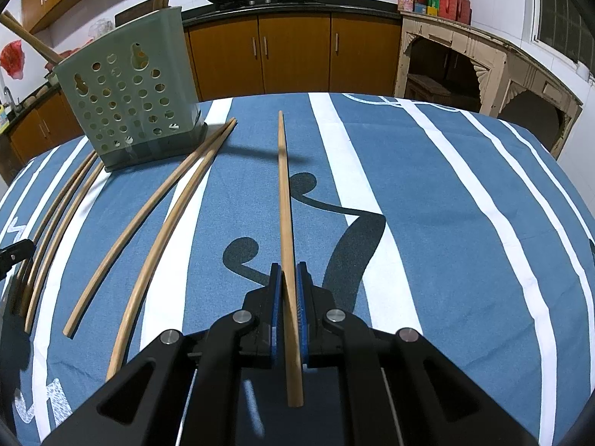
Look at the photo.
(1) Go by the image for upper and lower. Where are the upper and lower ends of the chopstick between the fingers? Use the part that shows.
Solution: (280,110) and (295,407)
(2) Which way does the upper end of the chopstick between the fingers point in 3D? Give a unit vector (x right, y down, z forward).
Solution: x=-0.07, y=-0.77, z=0.63
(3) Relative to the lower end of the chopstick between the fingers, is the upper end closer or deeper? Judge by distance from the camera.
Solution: Deeper
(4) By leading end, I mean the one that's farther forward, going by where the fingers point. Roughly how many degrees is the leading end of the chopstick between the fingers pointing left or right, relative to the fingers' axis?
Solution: 3 degrees left
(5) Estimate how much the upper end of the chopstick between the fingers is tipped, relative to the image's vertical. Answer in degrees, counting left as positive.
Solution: 3
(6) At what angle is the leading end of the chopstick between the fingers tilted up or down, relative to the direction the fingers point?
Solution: 33 degrees up
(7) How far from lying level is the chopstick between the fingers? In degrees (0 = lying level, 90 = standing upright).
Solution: 1 degree
